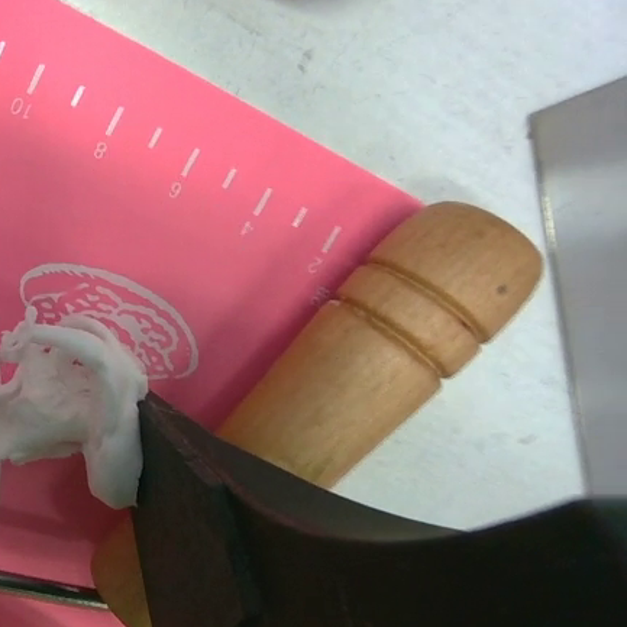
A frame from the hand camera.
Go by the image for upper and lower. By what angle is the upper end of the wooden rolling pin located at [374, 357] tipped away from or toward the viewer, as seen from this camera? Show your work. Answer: Ends: upper [501, 220]; lower [263, 476]
Axis, lower to upper (right, down, forward): x=0.63, y=-0.77, z=0.10
Result: away by 6°
